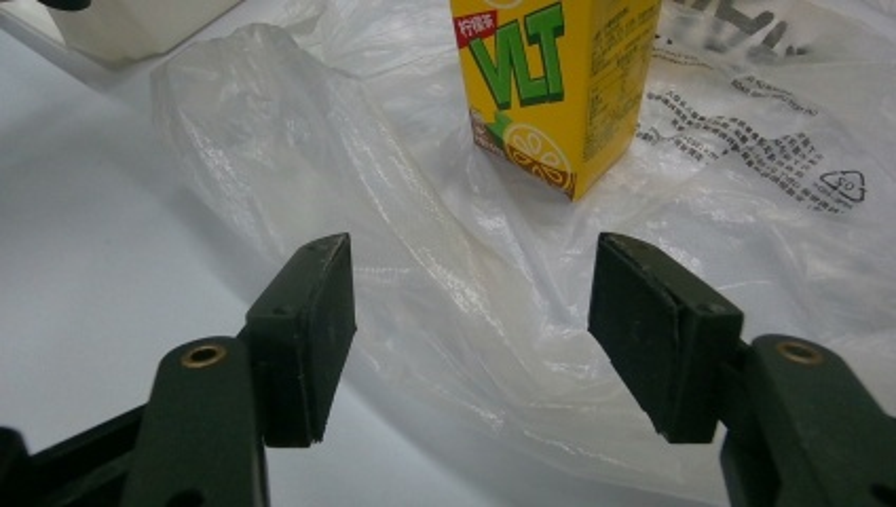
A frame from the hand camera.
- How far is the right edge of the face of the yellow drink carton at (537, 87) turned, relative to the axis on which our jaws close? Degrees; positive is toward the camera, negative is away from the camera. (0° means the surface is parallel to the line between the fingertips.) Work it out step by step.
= Normal (right, down, forward): (-0.71, 0.63, -0.30)
Line between the fingertips: (1.00, 0.01, 0.01)
Result: 46
